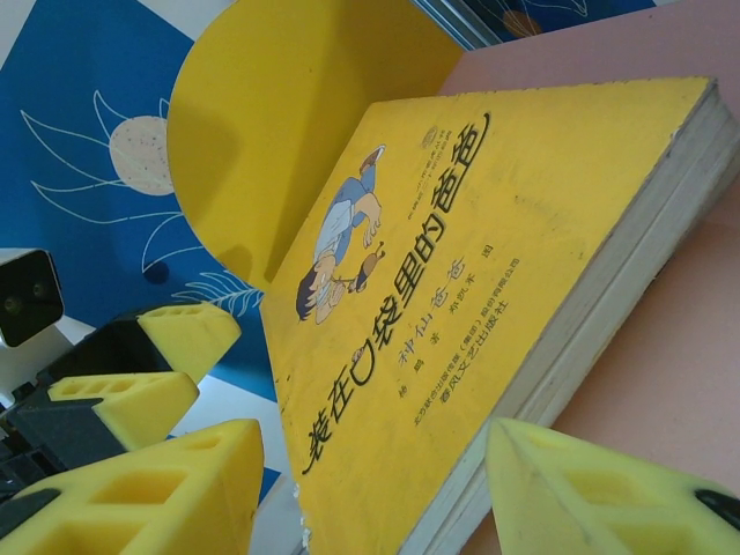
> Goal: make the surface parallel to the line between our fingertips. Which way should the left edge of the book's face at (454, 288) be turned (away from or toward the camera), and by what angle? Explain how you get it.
Normal (right, down, forward): [-0.82, -0.41, -0.41]
Line between the fingertips: [1.00, 0.01, 0.00]
Result: turn it 55° toward the camera
